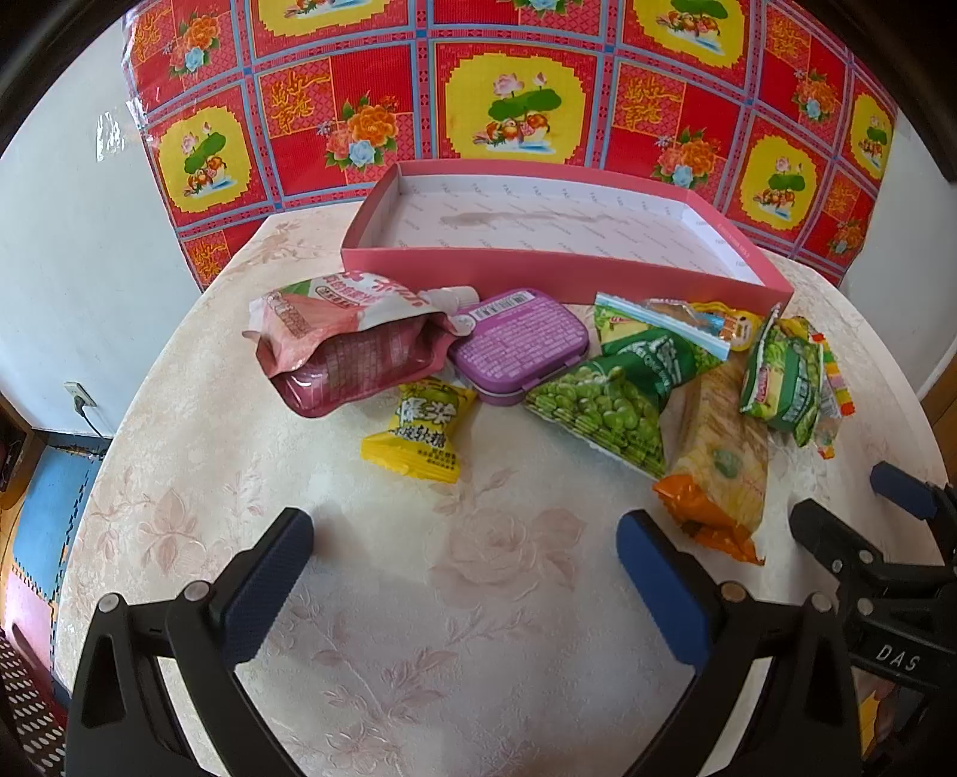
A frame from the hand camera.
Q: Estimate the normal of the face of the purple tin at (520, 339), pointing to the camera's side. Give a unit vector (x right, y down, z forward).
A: [0.05, -0.60, -0.80]
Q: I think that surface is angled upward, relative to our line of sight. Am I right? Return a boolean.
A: true
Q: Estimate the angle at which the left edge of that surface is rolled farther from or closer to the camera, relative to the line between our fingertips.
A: 0°
